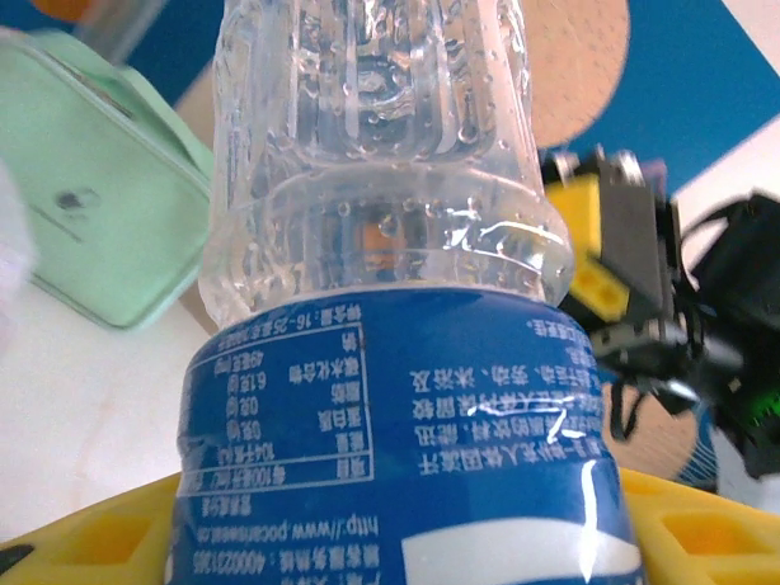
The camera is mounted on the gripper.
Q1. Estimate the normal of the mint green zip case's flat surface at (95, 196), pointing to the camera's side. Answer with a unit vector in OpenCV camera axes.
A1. [0.01, 0.53, -0.85]

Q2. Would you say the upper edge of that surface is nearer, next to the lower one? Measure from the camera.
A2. yes

